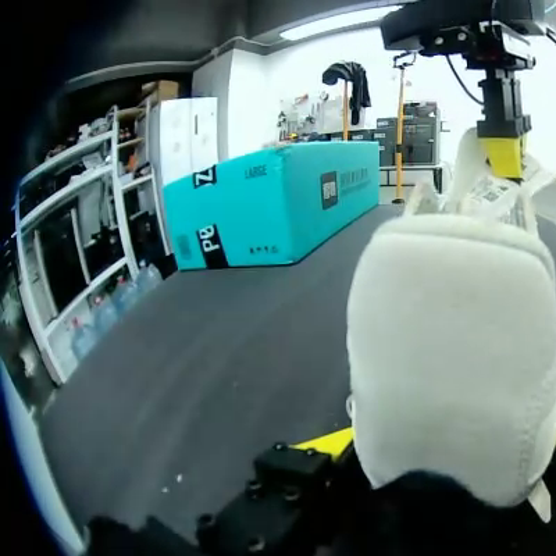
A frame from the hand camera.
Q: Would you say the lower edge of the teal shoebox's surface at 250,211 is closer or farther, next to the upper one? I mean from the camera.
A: Farther.
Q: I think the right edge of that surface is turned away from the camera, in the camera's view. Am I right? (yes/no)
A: No.
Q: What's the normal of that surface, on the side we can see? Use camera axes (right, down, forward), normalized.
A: (-0.51, 0.46, -0.73)
